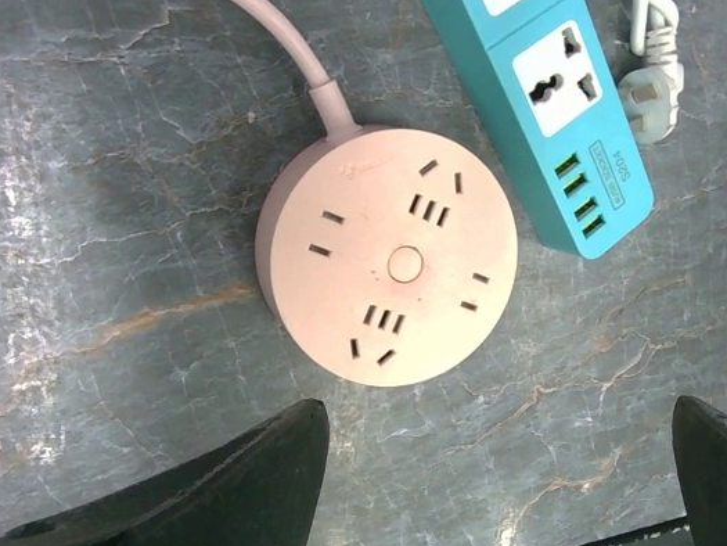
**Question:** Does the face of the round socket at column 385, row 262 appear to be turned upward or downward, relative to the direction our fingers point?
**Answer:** up

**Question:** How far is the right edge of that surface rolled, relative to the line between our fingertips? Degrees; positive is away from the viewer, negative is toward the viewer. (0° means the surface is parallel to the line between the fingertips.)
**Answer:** 30

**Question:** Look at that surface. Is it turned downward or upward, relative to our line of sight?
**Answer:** down

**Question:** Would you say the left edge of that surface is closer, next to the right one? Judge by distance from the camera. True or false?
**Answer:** true

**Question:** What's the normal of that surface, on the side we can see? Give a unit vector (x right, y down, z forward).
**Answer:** x=0.30, y=0.22, z=-0.93

